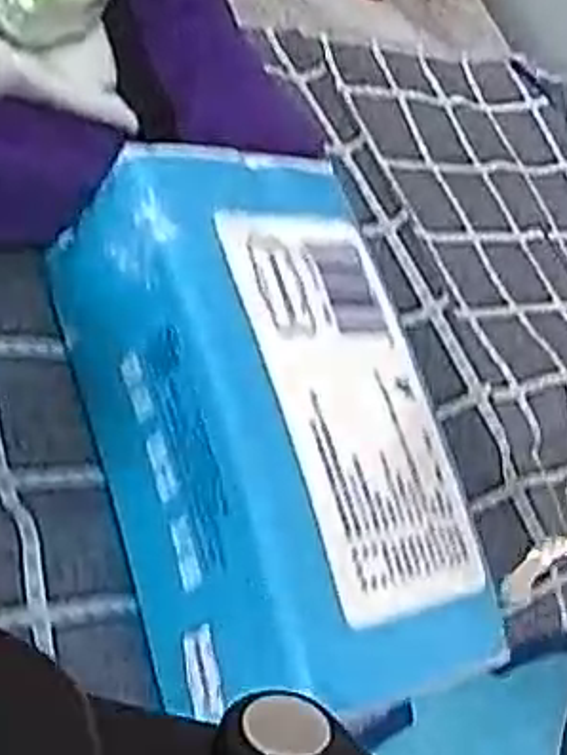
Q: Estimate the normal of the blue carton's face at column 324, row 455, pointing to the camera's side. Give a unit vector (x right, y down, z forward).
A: x=0.64, y=-0.46, z=-0.62
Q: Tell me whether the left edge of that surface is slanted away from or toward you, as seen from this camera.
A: Toward.
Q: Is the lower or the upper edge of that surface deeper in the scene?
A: Upper.
